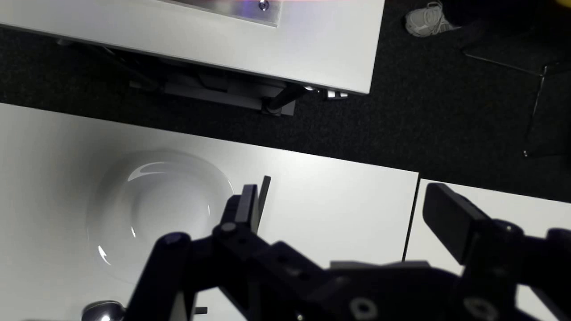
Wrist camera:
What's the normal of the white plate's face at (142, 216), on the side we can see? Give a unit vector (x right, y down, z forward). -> (0.16, 0.04, -0.99)
